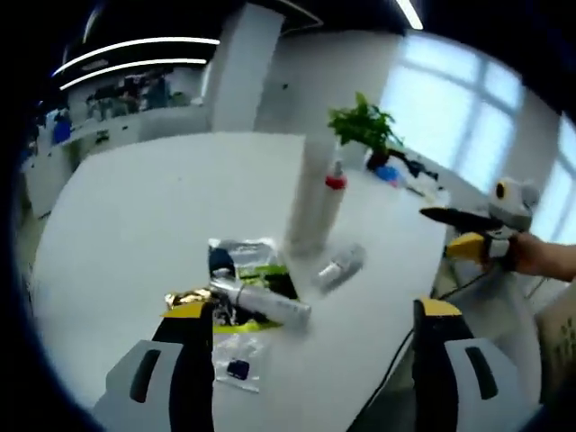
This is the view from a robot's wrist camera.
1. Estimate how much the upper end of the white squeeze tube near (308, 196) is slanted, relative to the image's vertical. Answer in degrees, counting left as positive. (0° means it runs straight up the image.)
-13
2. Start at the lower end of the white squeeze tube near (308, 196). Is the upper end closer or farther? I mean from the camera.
Closer
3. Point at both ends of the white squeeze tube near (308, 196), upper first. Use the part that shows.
(322, 138) and (295, 254)
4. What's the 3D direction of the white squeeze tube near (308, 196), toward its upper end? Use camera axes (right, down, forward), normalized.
(0.14, -0.82, -0.56)
